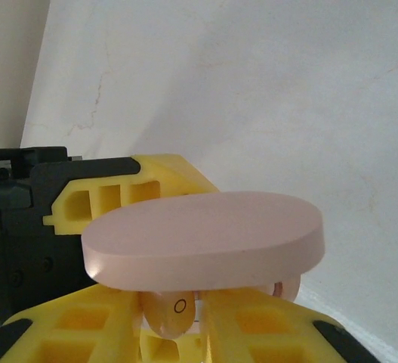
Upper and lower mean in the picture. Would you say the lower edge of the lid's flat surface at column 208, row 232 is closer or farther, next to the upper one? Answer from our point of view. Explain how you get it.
Normal (right, down, forward): (-0.09, -0.96, -0.26)
Result: Closer.
